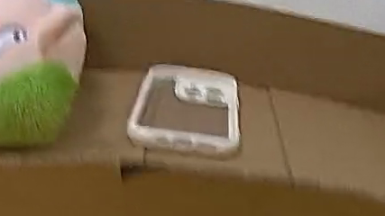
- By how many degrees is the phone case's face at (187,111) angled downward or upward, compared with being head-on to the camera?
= upward by 68°
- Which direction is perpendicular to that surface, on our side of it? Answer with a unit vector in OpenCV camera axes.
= x=0.17, y=-0.92, z=-0.36
